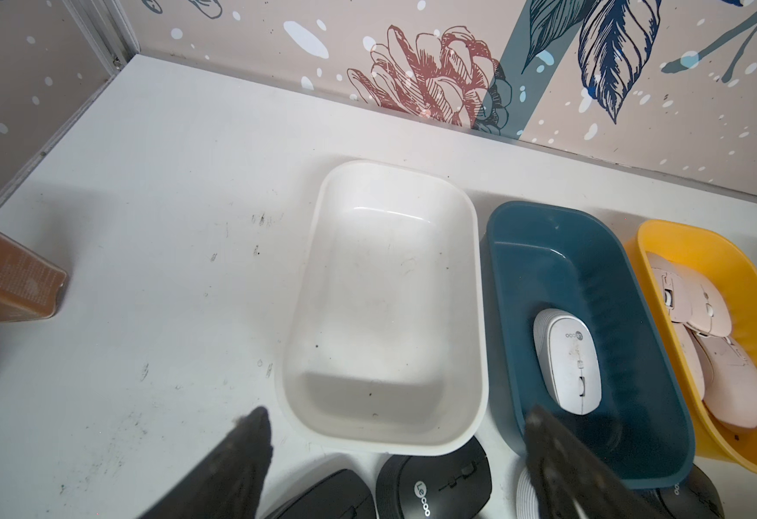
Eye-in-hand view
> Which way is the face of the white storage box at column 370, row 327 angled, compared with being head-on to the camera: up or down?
up
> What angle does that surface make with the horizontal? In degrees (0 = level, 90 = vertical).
0 deg
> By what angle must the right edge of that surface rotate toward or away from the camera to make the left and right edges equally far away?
turn it toward the camera by 6 deg
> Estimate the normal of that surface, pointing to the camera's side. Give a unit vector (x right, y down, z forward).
(0.13, -0.46, -0.88)
